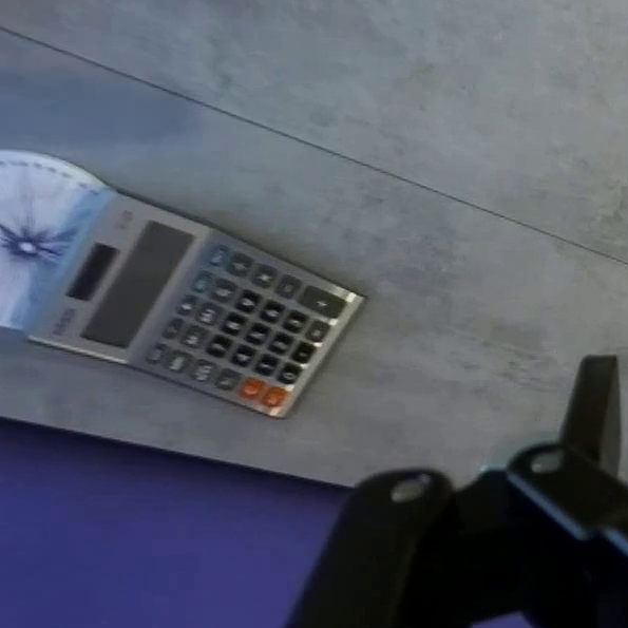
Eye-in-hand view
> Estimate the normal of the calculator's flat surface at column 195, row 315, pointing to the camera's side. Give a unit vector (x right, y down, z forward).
(0.05, 0.44, -0.90)
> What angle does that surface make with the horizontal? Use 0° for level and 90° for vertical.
10 degrees.
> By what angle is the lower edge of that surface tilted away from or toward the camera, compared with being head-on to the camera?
Away from the camera by 26 degrees.
